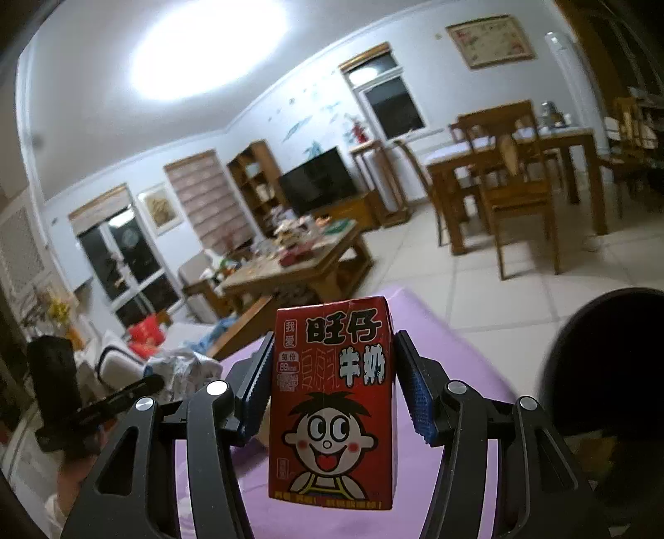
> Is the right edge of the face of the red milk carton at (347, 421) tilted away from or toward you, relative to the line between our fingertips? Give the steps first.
Normal (right, down, forward): (-0.19, -0.52, -0.84)
Line between the fingertips: (1.00, 0.00, 0.00)
Result: toward
